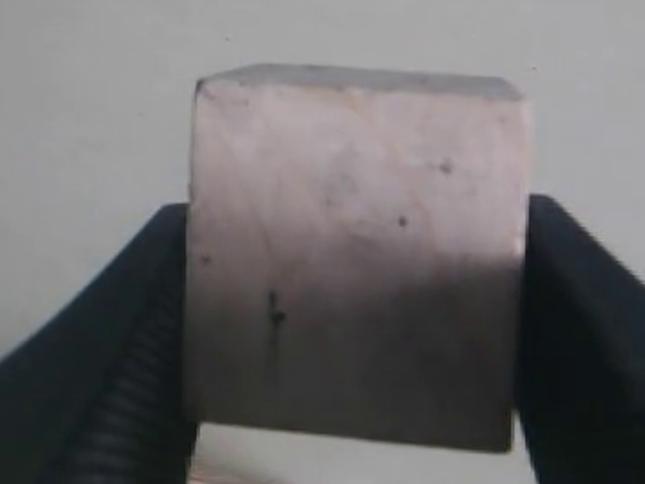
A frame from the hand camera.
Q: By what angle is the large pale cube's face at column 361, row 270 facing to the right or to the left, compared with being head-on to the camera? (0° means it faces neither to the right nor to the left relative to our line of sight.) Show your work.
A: Normal (right, down, forward): (-0.10, 0.28, -0.95)
Result: 3° to the left
